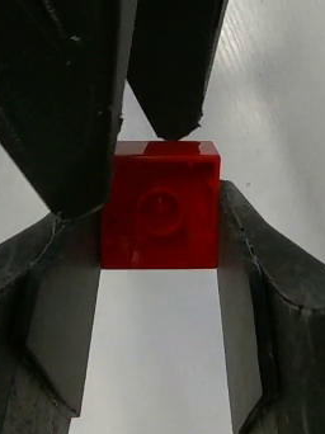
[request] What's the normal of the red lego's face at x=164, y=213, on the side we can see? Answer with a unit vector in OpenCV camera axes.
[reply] (0.01, 0.25, -0.97)
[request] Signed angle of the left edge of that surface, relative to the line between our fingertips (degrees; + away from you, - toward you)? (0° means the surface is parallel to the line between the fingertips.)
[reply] -3
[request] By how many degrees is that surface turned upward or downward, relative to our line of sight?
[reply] 14 deg down
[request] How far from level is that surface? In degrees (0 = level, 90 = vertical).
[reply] 11 deg
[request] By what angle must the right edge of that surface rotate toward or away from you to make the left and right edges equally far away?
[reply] turn it 1 deg toward me
